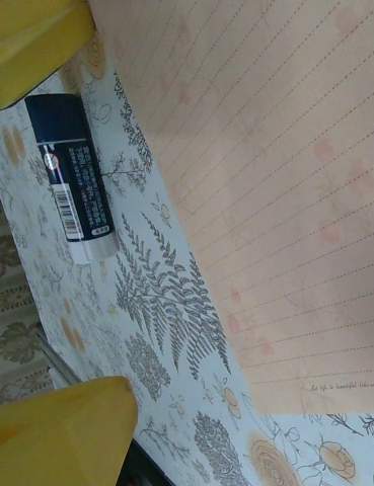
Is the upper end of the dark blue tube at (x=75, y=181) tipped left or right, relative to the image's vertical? left
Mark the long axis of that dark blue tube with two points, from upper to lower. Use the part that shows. (x=49, y=93) and (x=98, y=260)
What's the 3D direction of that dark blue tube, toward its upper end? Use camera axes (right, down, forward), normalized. (-0.19, -0.94, -0.27)
